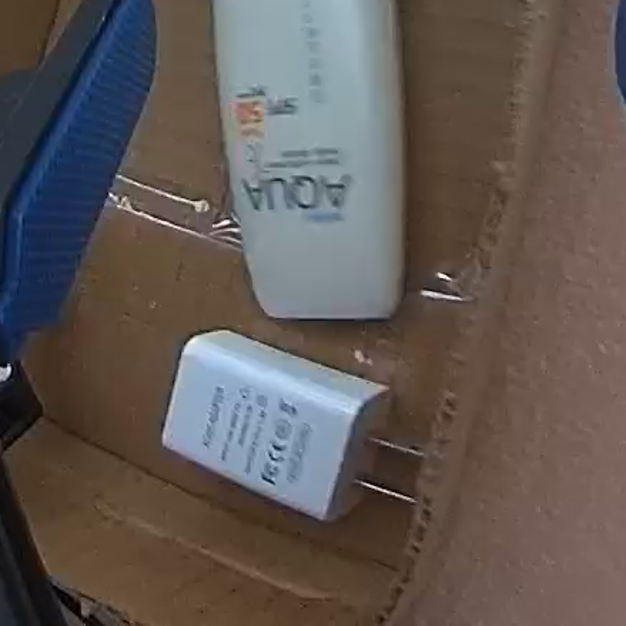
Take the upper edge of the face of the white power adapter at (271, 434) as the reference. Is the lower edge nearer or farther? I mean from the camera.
farther
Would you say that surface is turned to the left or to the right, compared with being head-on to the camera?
to the left
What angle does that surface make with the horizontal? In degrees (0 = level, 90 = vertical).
2 deg
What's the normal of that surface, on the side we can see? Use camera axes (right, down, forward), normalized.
x=-0.44, y=0.10, z=-0.89
